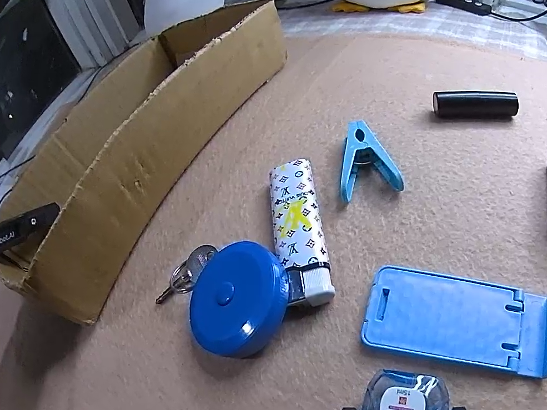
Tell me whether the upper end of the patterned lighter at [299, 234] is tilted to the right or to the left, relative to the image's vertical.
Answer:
Left
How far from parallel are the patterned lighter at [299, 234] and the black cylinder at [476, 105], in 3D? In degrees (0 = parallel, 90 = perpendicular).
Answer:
79 degrees
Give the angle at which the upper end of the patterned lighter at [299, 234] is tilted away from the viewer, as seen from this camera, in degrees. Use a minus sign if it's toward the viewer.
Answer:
38
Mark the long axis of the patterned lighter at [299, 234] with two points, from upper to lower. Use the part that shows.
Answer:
[284, 162] and [316, 306]
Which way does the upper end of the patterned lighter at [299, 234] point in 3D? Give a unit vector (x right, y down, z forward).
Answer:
(-0.14, -0.73, 0.67)
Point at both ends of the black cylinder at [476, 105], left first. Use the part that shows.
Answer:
[433, 106] and [519, 106]
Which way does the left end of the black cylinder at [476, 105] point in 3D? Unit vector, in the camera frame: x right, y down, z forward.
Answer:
(-0.93, 0.19, 0.30)
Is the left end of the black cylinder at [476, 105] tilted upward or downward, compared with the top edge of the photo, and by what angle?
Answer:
0 degrees
